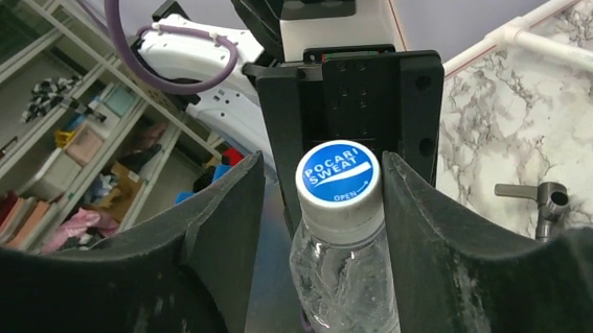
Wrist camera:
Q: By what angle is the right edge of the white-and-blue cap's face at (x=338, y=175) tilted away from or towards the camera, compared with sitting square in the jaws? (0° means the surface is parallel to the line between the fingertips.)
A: towards by 9 degrees
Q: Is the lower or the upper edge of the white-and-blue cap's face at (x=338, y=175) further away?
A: upper
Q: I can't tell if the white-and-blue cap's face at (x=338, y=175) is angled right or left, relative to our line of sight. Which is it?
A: left
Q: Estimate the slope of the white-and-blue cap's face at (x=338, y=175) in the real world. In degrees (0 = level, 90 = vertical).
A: 29 degrees
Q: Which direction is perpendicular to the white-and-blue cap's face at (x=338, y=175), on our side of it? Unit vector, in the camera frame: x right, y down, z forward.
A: (-0.25, -0.62, -0.74)
